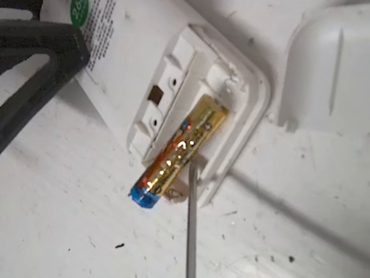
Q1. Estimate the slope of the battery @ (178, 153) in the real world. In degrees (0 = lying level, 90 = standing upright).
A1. 12°

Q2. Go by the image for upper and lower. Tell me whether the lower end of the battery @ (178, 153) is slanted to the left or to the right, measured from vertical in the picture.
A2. to the left

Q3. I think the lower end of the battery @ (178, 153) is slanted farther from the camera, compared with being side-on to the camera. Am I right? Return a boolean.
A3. true

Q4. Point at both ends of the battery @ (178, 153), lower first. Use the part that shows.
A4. (138, 205) and (218, 100)

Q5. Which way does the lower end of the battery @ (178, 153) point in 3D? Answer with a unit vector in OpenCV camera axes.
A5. x=-0.61, y=0.74, z=0.29

